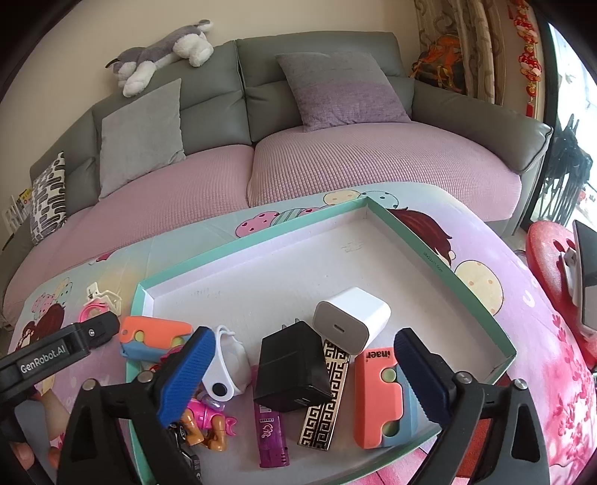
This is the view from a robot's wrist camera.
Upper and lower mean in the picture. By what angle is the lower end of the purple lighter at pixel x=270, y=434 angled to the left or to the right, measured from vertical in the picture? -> To the right by 11 degrees
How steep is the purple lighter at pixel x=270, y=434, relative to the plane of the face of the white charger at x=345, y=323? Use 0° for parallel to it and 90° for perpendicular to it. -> 30 degrees
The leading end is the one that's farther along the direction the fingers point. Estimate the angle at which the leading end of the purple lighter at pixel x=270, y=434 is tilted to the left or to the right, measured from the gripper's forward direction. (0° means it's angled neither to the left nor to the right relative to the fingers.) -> To the left by 14 degrees
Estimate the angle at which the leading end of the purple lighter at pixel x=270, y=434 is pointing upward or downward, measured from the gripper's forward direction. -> Upward by 33 degrees
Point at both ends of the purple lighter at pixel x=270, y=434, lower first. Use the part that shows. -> x=277, y=467 and x=264, y=401
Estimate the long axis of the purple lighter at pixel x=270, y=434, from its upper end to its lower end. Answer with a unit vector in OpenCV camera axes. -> (0.19, 0.67, -0.72)
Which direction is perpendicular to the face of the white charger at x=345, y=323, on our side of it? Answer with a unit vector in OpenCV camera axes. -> (-0.63, 0.11, -0.77)
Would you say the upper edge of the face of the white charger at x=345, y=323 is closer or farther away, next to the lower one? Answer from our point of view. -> Closer
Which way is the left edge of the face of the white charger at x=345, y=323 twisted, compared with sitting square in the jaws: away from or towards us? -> Away from us
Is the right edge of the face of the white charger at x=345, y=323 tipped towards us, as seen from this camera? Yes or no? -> Yes
